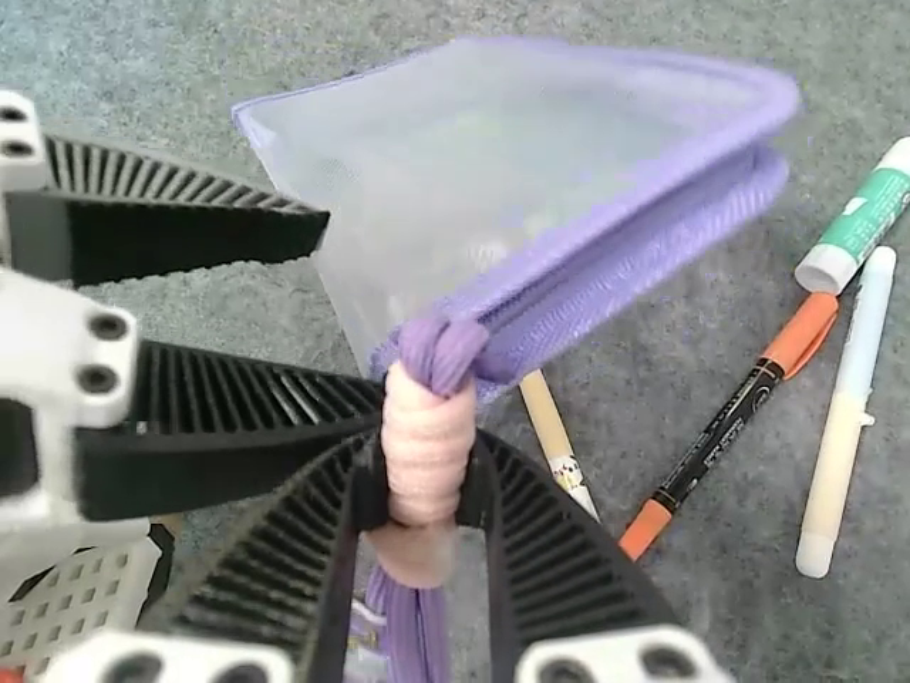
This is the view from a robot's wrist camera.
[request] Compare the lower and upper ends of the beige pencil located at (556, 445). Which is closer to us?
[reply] Lower.
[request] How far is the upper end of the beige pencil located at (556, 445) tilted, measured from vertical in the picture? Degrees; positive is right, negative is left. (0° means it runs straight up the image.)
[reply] -23
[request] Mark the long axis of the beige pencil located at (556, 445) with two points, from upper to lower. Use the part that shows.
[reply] (525, 375) and (588, 520)
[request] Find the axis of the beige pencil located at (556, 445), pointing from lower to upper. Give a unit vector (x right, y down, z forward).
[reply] x=-0.34, y=-0.86, z=0.39
